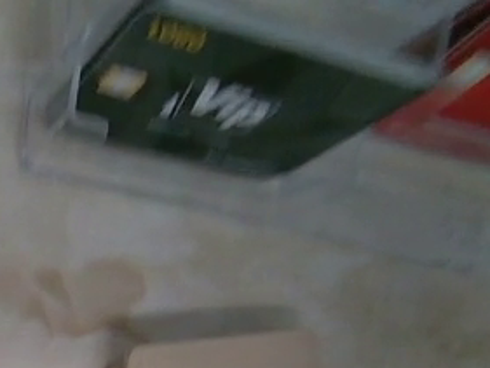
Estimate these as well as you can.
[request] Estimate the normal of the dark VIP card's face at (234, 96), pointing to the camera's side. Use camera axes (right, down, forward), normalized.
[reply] [0.09, 0.89, -0.45]
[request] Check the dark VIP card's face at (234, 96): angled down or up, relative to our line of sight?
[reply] down
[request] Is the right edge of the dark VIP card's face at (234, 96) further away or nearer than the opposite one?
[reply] further away
